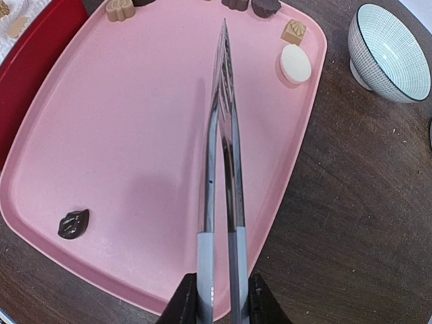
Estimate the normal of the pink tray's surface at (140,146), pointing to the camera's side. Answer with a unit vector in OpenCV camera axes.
(0.13, -0.13, -0.98)
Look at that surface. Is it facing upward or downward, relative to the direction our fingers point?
Upward.
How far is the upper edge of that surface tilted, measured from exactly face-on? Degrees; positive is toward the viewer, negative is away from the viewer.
-12
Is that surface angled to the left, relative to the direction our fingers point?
No.
